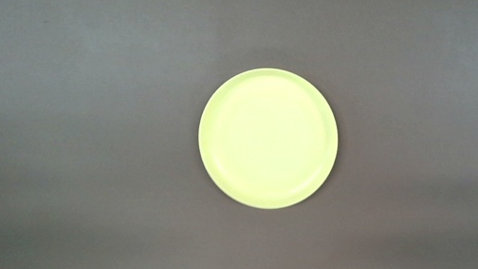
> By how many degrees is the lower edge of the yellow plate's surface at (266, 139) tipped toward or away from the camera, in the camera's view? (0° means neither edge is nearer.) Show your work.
Normal (right, down, forward): [-0.17, 0.11, -0.98]
Result: 7 degrees away
